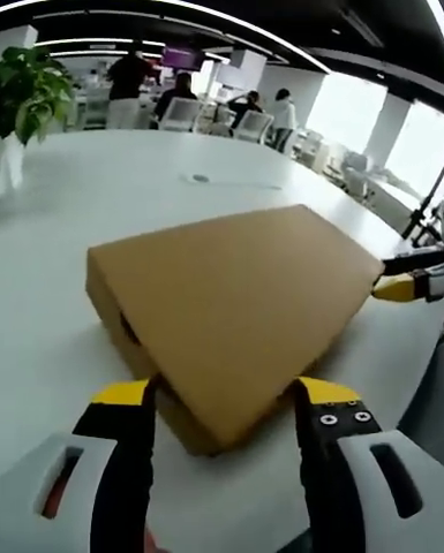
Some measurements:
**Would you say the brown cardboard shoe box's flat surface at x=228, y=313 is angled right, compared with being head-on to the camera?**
Yep

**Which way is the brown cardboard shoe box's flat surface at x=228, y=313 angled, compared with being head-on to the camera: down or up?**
Up

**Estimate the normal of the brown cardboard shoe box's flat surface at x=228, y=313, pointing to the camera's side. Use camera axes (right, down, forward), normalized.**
[0.26, -0.70, -0.67]

